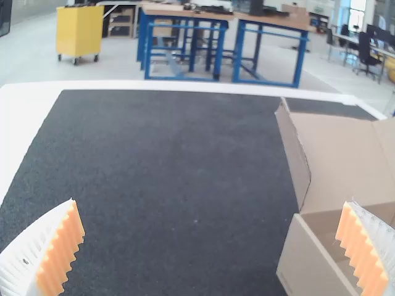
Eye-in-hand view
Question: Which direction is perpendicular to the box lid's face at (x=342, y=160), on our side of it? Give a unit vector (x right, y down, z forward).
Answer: x=0.20, y=-0.51, z=-0.84

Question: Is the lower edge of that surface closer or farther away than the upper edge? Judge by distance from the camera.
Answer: Closer

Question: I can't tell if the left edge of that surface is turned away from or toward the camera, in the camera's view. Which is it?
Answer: Toward

